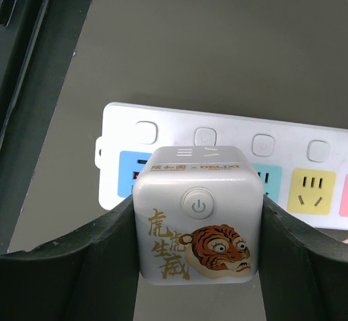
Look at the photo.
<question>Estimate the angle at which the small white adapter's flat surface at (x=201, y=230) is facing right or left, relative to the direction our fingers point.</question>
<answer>right by 3 deg</answer>
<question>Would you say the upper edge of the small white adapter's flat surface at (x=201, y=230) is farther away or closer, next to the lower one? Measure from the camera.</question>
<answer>closer</answer>
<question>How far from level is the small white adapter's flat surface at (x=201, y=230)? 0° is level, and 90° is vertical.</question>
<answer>1 deg</answer>
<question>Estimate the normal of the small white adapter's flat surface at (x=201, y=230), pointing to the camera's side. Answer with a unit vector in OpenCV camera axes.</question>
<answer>[-0.08, 0.15, -0.99]</answer>
